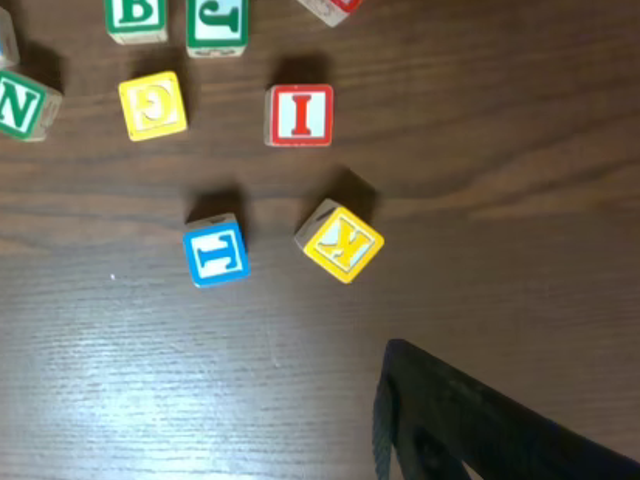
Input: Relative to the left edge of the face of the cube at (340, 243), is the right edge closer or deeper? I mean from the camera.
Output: Deeper.
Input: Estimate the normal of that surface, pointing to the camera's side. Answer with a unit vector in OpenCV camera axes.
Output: x=0.22, y=0.20, z=-0.95
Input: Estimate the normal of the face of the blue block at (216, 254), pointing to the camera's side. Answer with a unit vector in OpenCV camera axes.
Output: x=0.21, y=0.22, z=-0.95
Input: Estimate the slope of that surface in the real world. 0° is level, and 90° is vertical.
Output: 1°.
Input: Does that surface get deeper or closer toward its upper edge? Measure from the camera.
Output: Closer.
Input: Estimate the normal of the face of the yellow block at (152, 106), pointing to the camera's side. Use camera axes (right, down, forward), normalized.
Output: x=0.22, y=0.22, z=-0.95
